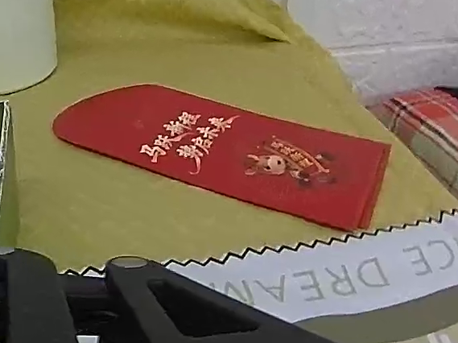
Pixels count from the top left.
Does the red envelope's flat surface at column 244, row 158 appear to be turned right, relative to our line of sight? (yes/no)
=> yes
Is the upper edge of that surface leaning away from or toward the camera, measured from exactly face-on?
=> away
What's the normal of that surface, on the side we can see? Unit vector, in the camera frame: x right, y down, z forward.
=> x=0.08, y=-0.85, z=-0.52
